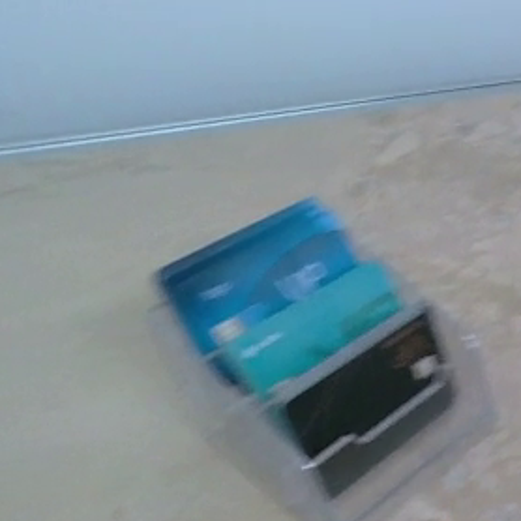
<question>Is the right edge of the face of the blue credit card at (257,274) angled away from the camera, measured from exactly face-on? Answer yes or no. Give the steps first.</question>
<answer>Normal (right, down, forward): [0.34, -0.26, -0.91]
Result: Yes.</answer>
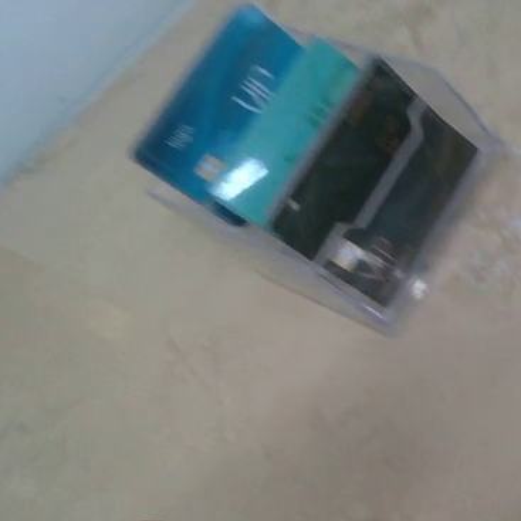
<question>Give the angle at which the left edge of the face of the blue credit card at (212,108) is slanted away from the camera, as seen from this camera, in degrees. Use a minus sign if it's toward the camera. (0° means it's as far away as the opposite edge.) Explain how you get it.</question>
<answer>Normal (right, down, forward): [0.15, -0.03, -0.99]
Result: -5</answer>
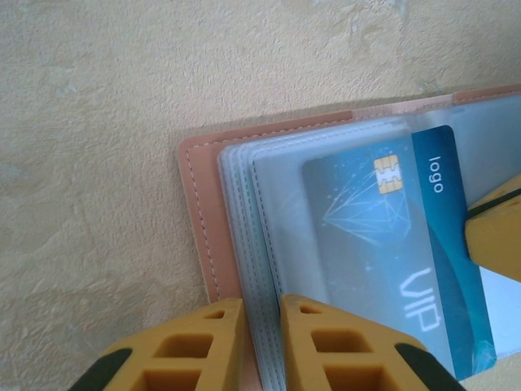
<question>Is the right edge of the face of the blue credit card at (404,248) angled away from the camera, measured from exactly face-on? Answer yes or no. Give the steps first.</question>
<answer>Normal (right, down, forward): [0.22, 0.04, -0.97]
Result: Yes.</answer>
